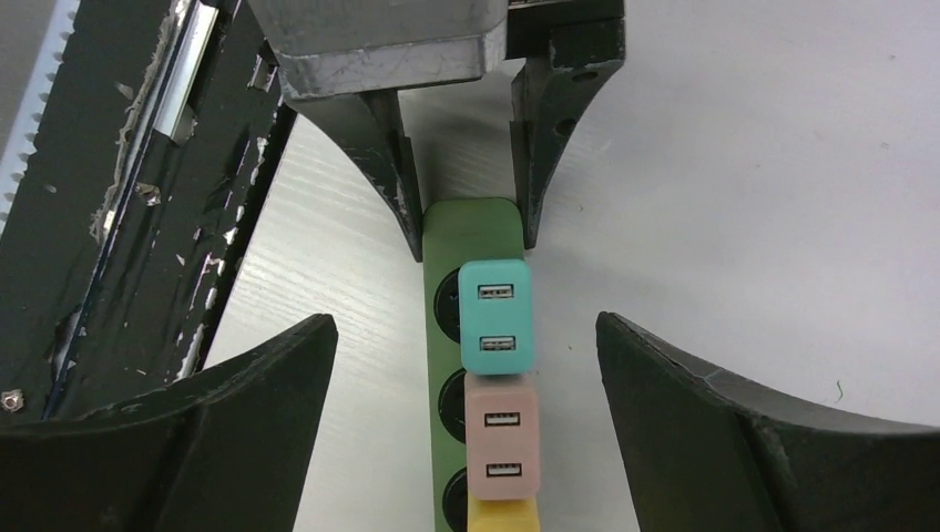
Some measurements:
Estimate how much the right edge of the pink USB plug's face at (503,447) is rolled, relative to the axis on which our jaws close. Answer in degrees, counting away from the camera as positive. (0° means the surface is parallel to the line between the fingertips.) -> -1
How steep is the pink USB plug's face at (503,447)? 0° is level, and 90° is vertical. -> 1°
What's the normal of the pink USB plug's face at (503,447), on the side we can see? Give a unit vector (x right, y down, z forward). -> (-0.01, 0.00, -1.00)
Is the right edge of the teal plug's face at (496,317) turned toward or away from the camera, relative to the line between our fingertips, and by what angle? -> 2° toward
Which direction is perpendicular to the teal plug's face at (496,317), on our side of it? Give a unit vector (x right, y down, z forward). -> (-0.04, 0.01, -1.00)
